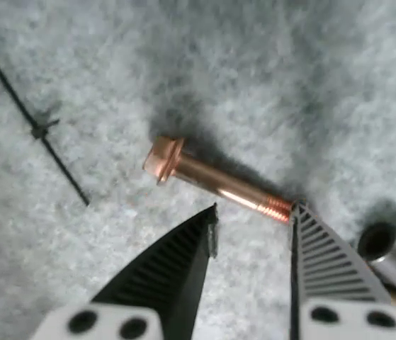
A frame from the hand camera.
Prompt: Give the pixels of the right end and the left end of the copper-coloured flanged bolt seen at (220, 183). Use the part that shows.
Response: (291, 215) and (149, 150)

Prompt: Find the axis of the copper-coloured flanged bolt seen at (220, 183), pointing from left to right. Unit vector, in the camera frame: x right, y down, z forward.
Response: (0.91, 0.42, 0.07)

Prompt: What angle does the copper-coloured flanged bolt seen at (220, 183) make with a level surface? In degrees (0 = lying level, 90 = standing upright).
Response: 2°

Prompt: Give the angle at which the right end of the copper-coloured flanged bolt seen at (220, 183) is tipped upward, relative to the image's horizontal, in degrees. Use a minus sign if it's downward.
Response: -24

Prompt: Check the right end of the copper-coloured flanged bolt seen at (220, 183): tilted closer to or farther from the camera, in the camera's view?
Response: farther

